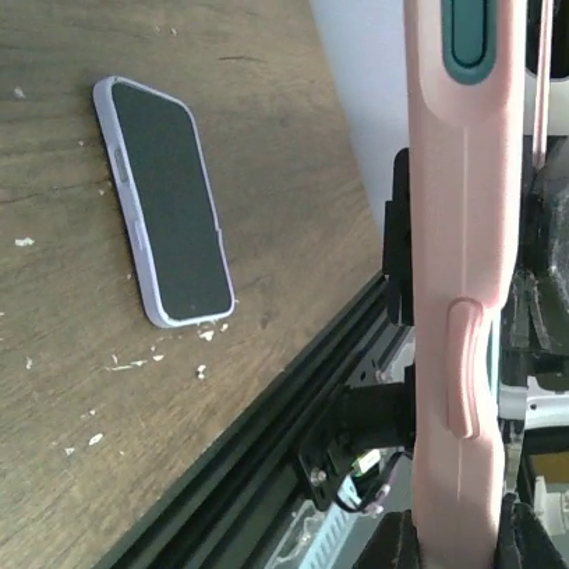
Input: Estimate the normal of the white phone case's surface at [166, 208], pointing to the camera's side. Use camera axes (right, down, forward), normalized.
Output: [0.84, -0.18, -0.51]
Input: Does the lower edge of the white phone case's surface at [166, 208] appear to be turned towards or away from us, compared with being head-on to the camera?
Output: Towards.
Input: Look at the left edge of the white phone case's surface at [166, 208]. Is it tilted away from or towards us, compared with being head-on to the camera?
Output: Towards.
